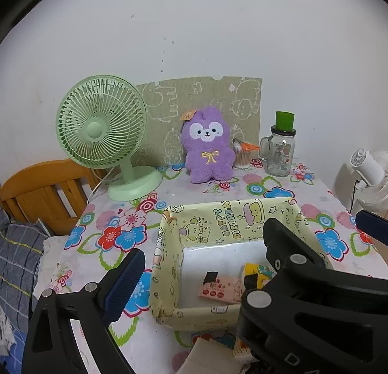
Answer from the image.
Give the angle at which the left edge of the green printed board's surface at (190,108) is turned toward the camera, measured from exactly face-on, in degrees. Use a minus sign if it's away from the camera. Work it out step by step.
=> Normal (right, down, forward): (0.03, 0.53, -0.85)
Result: 0
